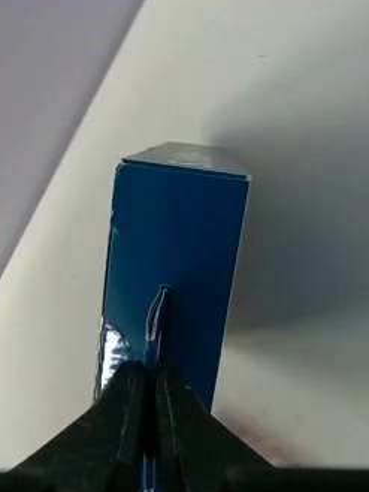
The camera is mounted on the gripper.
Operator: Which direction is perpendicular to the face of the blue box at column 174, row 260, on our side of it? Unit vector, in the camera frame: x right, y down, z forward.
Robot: (-0.18, 0.09, -0.98)
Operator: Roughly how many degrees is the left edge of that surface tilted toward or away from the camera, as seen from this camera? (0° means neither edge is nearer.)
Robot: Away by 11 degrees
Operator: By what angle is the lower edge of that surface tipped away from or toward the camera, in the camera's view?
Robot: Away by 7 degrees
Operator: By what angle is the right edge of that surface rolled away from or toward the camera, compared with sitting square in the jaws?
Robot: Toward by 13 degrees
